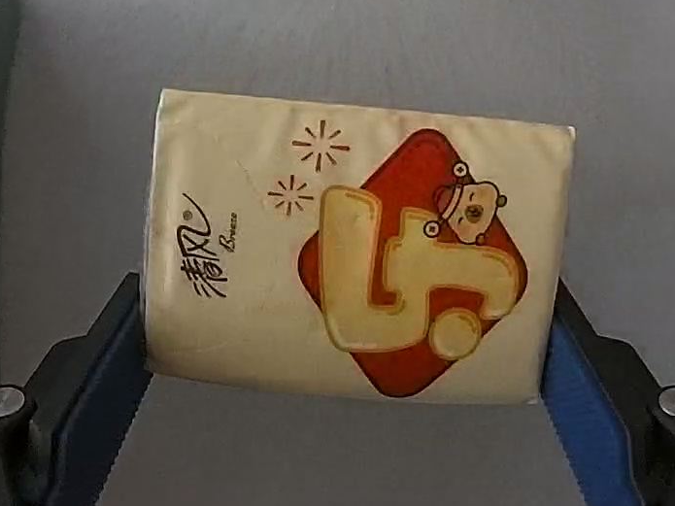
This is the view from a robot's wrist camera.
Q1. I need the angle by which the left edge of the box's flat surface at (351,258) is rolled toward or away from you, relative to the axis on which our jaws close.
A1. 3° away

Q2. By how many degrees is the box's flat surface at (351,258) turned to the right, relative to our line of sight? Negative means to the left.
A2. -1

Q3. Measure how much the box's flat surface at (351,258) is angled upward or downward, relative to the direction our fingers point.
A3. 20° up

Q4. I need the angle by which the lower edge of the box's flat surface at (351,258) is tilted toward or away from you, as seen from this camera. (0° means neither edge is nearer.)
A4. 9° away

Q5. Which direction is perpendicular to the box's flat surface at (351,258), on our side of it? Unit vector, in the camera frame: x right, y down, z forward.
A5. (-0.04, 0.14, -0.99)

